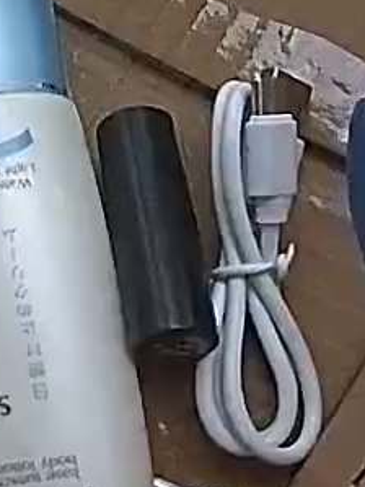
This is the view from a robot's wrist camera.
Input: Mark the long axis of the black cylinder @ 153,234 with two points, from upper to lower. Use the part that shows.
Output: 129,106 and 178,360
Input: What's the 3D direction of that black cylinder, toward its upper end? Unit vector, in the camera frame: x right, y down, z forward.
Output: (-0.18, -0.87, 0.45)
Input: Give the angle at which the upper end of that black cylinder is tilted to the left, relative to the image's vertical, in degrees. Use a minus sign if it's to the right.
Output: 11
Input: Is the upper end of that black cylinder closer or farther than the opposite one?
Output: Farther
